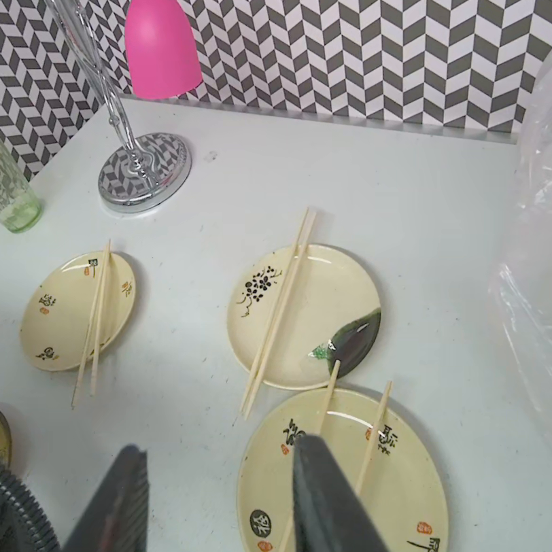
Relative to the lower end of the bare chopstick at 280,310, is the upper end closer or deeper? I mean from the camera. Deeper
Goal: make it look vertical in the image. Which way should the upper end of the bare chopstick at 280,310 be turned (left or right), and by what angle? Turn it left by 19°
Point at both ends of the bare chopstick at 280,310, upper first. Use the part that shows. 315,211 and 244,416
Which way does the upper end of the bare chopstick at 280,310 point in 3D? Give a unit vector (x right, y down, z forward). x=0.33, y=-0.80, z=0.50
